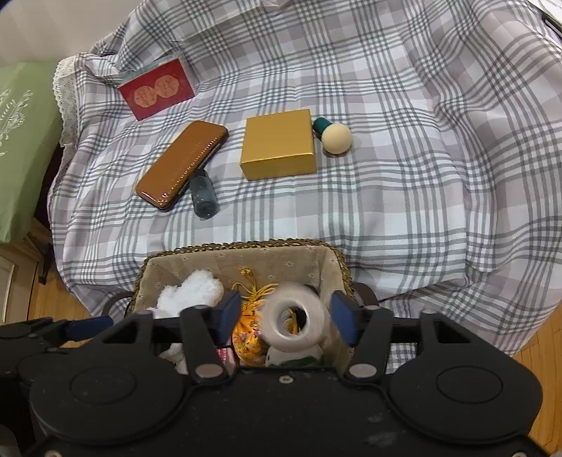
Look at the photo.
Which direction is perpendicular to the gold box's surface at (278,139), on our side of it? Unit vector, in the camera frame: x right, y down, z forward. [-0.20, -0.44, -0.87]
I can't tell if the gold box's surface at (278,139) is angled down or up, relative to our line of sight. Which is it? Up
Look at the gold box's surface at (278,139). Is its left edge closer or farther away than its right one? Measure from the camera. Farther away
